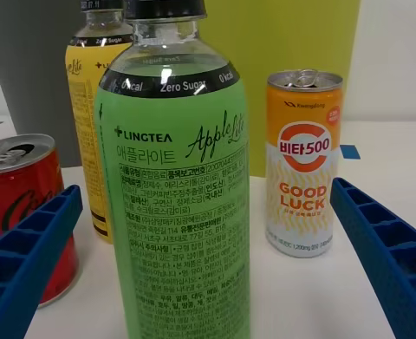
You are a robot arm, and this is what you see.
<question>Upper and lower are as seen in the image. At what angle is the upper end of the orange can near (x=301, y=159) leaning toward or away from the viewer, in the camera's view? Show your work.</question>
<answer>Ends: upper (x=305, y=69); lower (x=297, y=256)
Axis, lower to upper (right, down, forward): x=-0.04, y=-0.88, z=-0.48
Result: 29 degrees toward the viewer</answer>
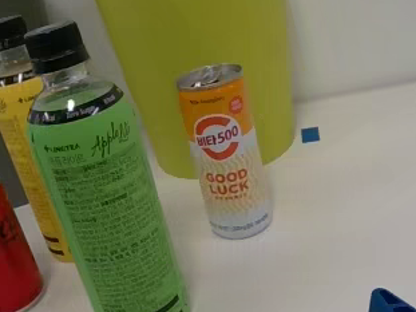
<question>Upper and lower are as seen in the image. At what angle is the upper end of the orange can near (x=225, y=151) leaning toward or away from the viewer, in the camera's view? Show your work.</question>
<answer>Ends: upper (x=205, y=66); lower (x=246, y=237)
Axis, lower to upper (right, down, forward): x=-0.23, y=-0.88, z=-0.42
Result: 25 degrees toward the viewer</answer>
